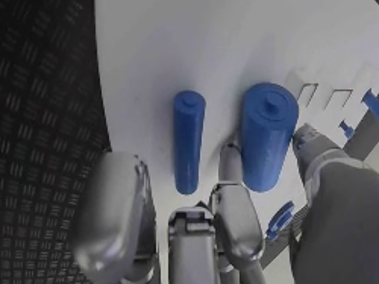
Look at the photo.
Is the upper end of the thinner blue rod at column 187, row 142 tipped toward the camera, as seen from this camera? Yes
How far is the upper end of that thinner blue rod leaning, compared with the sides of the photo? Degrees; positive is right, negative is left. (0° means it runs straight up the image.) 3
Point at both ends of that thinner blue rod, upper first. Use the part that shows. column 191, row 91 and column 186, row 193
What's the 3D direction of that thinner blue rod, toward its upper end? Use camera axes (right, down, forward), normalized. [0.05, -0.74, -0.67]
